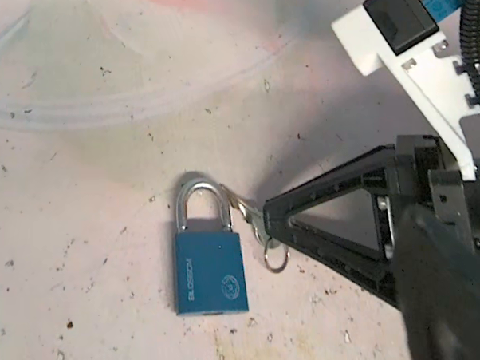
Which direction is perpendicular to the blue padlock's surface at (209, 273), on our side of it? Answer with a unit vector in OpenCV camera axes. (0.31, -0.31, -0.90)
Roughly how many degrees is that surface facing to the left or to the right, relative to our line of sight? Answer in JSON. {"direction": "right", "degrees": 16}
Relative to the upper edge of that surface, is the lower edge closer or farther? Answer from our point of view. Closer
